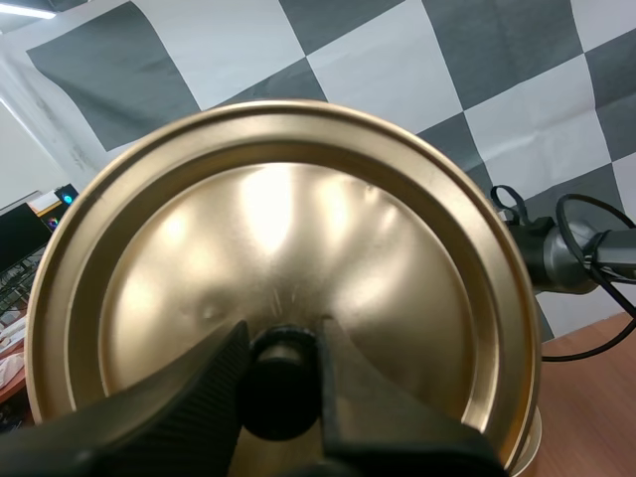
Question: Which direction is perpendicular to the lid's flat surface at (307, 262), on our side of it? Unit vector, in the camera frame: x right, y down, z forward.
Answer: x=0.01, y=-0.04, z=-1.00

